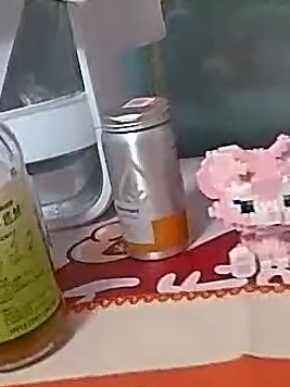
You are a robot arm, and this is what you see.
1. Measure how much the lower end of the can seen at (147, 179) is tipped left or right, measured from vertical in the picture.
11° right
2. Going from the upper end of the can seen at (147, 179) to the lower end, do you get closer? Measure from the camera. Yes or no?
no
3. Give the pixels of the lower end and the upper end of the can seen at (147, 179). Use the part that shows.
(162, 259) and (132, 99)
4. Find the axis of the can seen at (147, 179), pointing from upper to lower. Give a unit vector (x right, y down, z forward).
(0.18, 0.93, 0.31)
